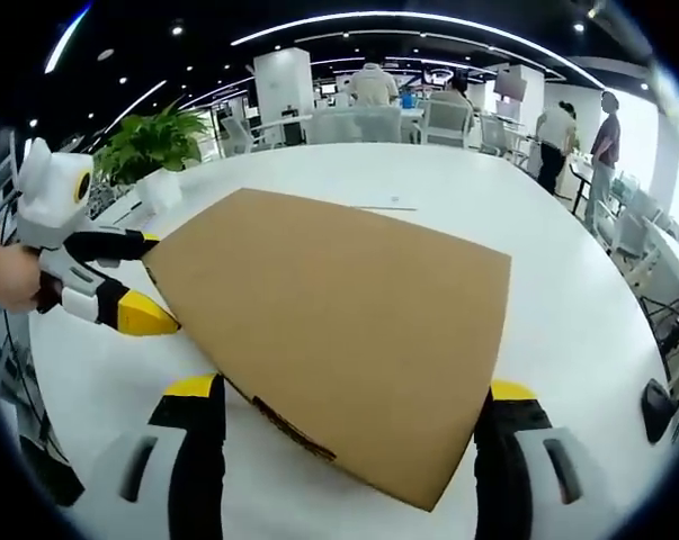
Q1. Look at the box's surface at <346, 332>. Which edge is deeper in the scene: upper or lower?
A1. upper

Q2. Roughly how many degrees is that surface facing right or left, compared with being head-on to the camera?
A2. 6° left

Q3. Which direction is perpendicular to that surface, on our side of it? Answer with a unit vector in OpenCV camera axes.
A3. [-0.12, -0.73, -0.68]

